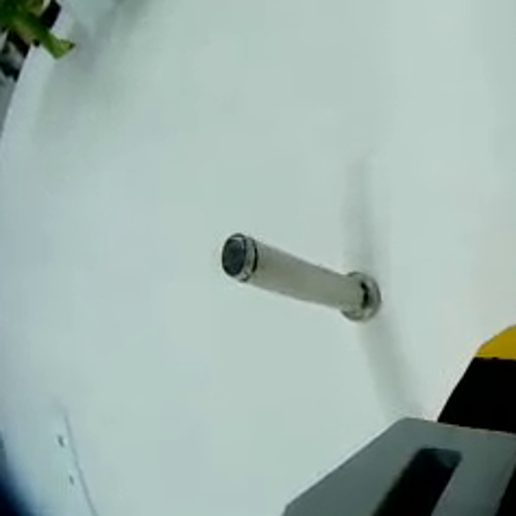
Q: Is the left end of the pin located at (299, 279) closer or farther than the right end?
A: Closer.
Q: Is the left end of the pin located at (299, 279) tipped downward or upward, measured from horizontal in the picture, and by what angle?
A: Upward by 17 degrees.
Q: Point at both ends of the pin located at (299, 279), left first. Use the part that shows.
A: (220, 251) and (380, 301)
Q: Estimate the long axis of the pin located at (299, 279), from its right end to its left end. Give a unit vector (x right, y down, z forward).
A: (-0.71, -0.20, -0.67)
